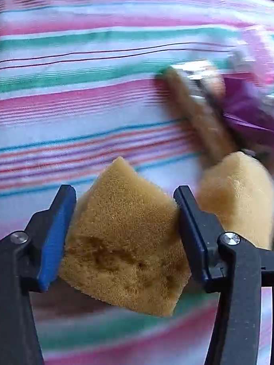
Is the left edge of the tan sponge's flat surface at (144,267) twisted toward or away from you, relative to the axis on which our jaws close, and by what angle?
toward by 4 deg
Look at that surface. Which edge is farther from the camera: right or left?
right
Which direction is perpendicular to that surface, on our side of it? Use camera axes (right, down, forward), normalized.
[0.14, -0.07, -0.99]
